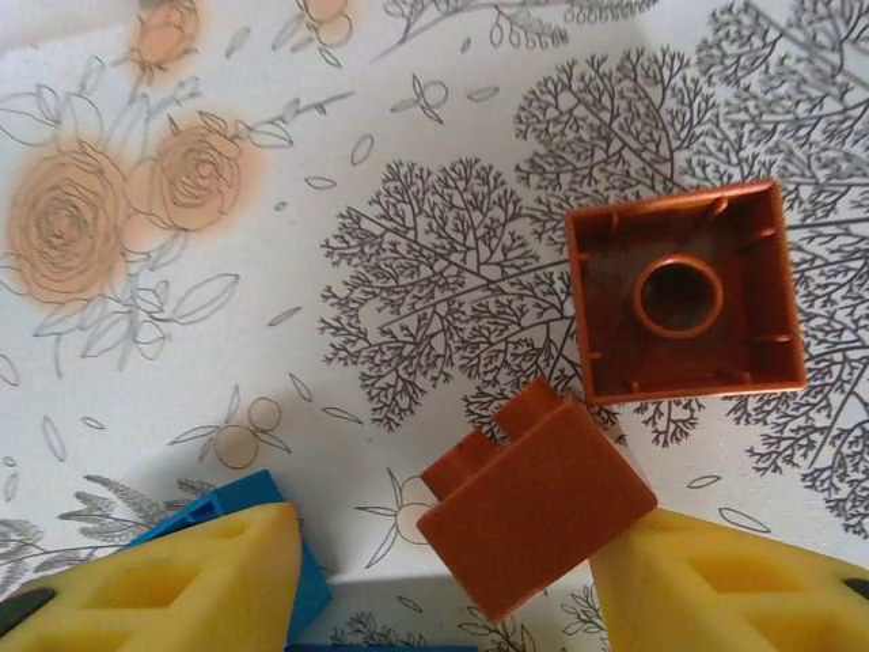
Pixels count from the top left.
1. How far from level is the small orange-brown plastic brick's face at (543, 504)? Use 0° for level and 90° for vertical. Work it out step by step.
Normal (right, down, forward): (-0.23, 0.00, -0.97)
Up: (-0.25, -0.03, -0.97)
Result: 2 degrees
